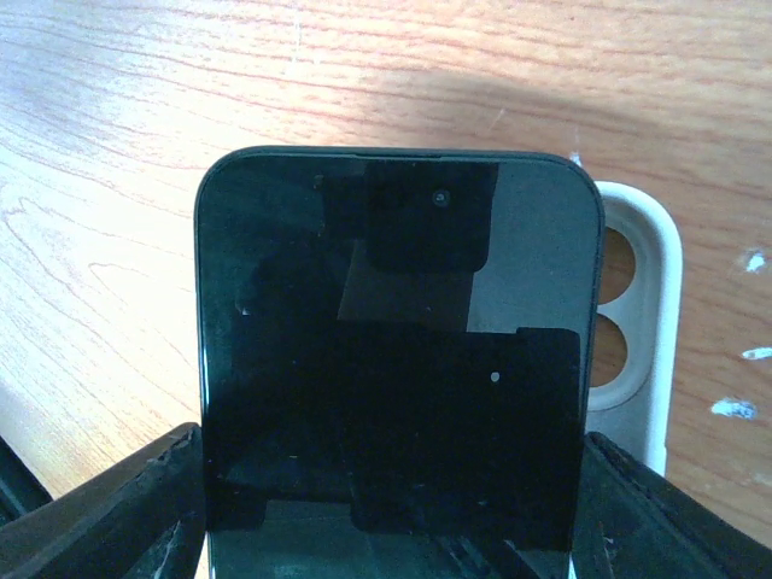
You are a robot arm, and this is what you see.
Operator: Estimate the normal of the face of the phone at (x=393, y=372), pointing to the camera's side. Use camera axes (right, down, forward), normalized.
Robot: (-0.06, 0.12, -0.99)
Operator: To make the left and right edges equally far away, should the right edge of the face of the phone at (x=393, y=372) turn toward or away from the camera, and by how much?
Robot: turn it 3 deg away from the camera
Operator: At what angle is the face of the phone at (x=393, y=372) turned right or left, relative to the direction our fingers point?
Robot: 2 deg left
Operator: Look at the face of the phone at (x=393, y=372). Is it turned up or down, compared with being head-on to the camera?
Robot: down
